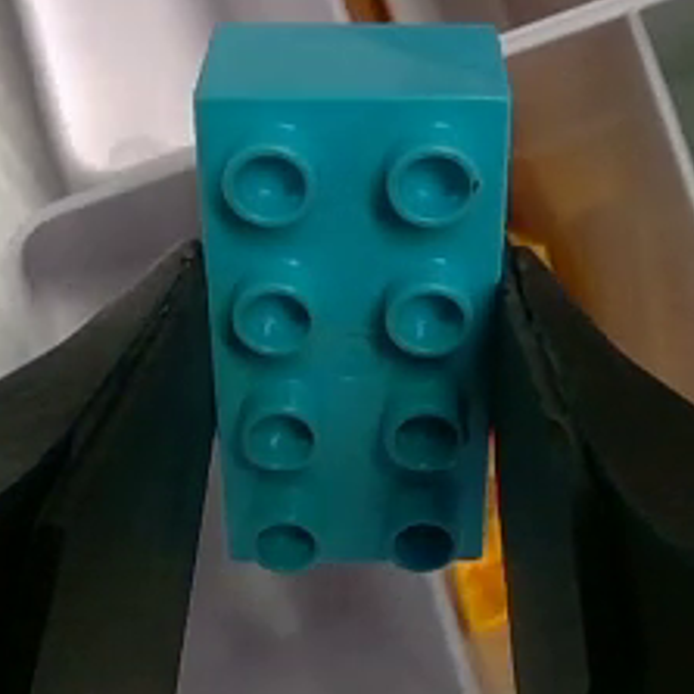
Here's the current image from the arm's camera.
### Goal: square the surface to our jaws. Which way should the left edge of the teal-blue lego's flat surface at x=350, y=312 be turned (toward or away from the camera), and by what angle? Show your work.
Normal (right, down, forward): x=-0.06, y=0.51, z=-0.86
Line between the fingertips: x=1.00, y=0.01, z=-0.05
Result: turn it toward the camera by 1°

